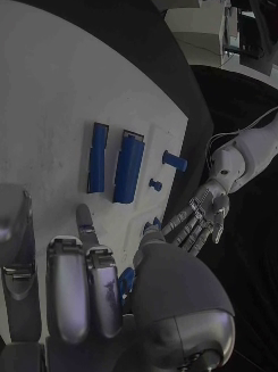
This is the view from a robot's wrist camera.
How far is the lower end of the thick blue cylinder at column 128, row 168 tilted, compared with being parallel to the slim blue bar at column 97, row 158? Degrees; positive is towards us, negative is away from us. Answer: -1
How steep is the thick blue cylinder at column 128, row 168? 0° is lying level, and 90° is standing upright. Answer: 1 deg
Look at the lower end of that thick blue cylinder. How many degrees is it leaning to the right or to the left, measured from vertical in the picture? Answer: 10 deg left
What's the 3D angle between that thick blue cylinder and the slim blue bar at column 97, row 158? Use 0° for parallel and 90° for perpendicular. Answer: 4 deg
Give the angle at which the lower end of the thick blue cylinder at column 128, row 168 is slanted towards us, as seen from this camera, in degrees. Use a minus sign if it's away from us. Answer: -9
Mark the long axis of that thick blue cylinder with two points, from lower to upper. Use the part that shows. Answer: column 122, row 203 and column 134, row 133
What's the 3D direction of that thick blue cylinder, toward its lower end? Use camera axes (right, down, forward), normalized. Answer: [-0.24, 0.94, 0.22]
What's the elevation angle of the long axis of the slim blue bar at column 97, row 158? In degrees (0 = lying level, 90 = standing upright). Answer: 2 deg
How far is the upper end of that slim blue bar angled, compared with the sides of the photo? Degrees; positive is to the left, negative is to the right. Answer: -5
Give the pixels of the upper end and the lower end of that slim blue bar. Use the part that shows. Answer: column 101, row 123 and column 95, row 193
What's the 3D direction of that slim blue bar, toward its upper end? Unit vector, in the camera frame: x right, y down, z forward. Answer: [0.18, -0.96, -0.21]
